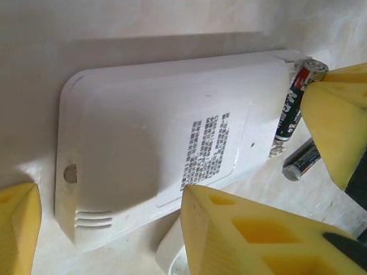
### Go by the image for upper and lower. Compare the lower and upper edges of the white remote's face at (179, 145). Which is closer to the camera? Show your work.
Normal (right, down, forward): (0.72, 0.40, -0.57)
Result: The upper edge

